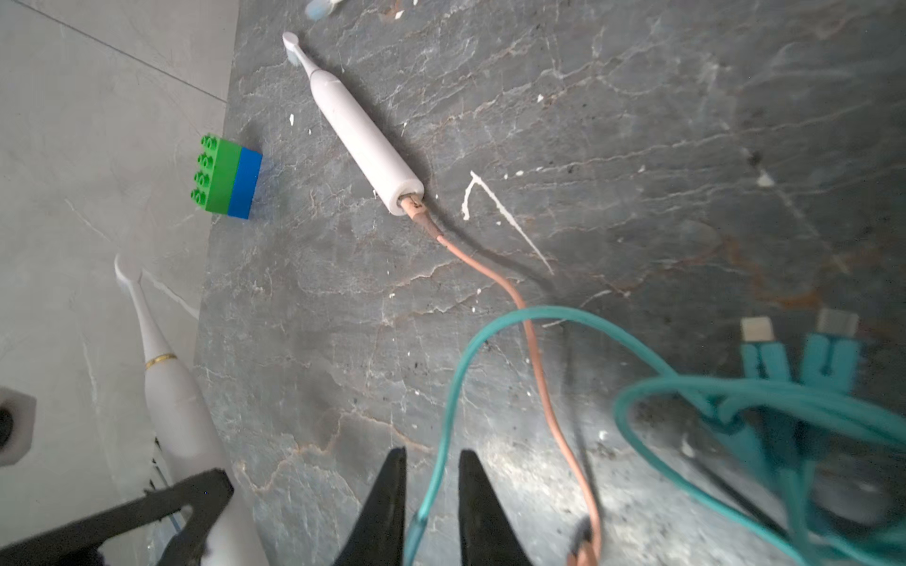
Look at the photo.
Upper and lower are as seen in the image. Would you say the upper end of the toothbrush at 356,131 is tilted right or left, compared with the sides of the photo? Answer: left
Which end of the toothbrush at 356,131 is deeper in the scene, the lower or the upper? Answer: upper
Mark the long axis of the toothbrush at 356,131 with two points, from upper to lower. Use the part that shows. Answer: 283,33 and 413,207
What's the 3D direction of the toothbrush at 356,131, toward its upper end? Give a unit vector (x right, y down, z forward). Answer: [-0.55, -0.73, 0.40]
